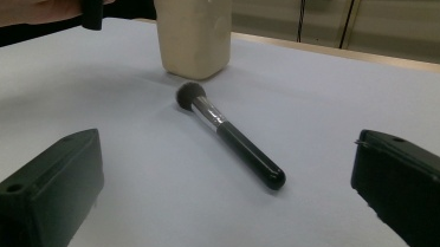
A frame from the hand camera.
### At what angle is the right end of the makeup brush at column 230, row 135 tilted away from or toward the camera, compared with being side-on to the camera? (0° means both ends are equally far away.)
43 degrees toward

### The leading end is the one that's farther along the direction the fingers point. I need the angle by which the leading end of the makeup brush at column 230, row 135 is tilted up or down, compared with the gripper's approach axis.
16 degrees up

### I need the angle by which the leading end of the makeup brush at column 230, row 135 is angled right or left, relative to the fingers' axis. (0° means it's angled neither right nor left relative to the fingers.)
30 degrees left

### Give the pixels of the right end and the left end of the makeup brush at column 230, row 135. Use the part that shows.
column 283, row 184 and column 180, row 88

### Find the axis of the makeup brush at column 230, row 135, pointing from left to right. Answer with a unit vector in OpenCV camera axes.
[0.54, 0.50, -0.68]

